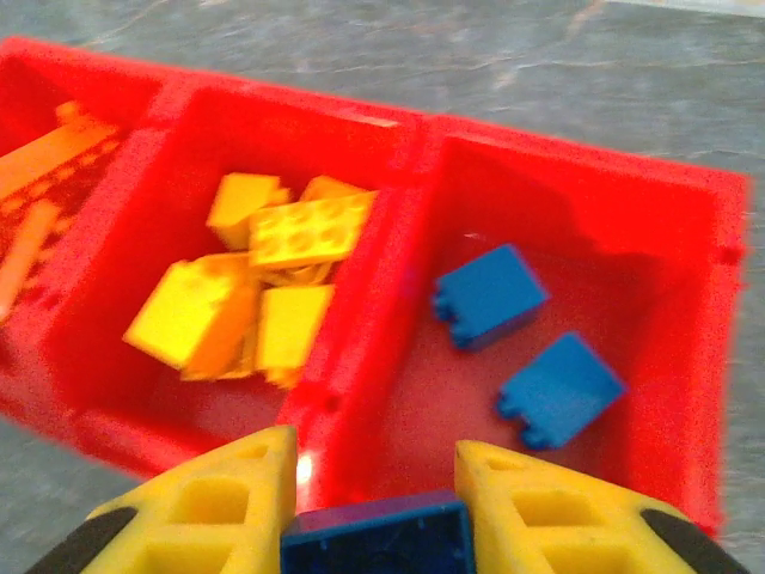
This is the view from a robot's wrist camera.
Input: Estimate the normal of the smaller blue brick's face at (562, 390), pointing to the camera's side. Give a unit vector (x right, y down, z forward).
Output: [-0.11, -0.35, -0.93]
